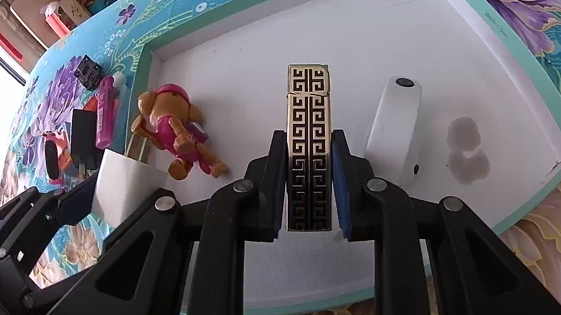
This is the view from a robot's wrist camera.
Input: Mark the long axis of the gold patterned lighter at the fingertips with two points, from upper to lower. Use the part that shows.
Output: [307, 64] and [309, 230]
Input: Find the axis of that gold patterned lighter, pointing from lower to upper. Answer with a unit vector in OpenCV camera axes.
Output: x=0.02, y=-1.00, z=0.07
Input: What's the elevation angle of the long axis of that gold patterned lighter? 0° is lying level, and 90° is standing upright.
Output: 10 degrees
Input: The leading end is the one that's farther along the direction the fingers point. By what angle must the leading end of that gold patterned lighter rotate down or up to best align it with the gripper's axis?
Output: Turn it down by 52 degrees
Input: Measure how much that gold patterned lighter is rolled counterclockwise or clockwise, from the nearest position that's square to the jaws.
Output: Counterclockwise by 1 degree
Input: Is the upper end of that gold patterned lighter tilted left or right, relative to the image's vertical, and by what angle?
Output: Left by 1 degree
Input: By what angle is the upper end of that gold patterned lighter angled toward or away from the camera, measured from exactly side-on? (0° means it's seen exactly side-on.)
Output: Away by 7 degrees
